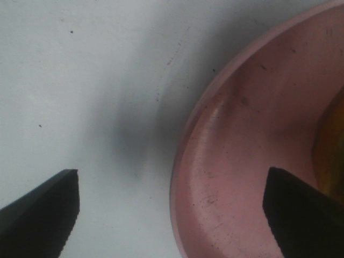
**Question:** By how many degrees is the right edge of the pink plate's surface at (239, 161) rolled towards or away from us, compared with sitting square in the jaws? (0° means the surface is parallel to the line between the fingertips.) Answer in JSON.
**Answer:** {"direction": "away", "degrees": 6}

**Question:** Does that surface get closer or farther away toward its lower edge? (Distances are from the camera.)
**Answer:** Farther away.

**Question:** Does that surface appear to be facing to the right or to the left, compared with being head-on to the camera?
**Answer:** Right.

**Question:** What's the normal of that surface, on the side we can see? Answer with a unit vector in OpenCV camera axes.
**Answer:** x=0.12, y=0.29, z=-0.95

